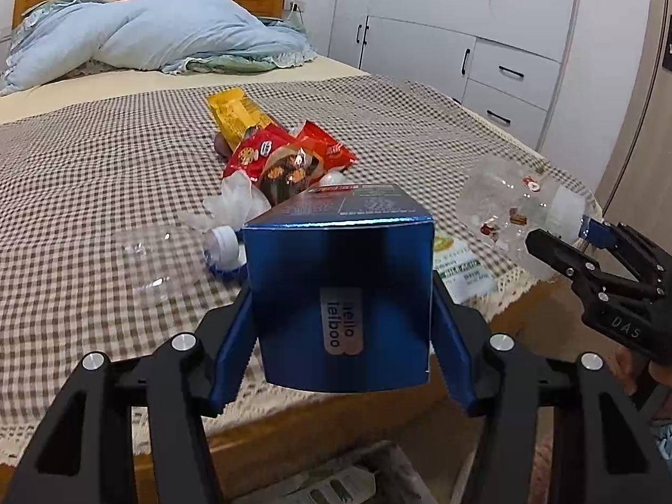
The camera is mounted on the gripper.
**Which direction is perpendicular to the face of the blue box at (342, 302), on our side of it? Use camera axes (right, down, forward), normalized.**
x=-0.08, y=0.28, z=-0.96

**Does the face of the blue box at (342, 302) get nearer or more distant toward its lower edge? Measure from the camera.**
More distant

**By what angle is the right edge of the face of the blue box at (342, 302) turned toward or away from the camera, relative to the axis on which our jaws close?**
Toward by 4°

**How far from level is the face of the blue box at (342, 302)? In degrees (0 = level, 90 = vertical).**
67°

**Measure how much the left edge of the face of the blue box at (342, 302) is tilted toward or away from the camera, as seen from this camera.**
Away by 4°

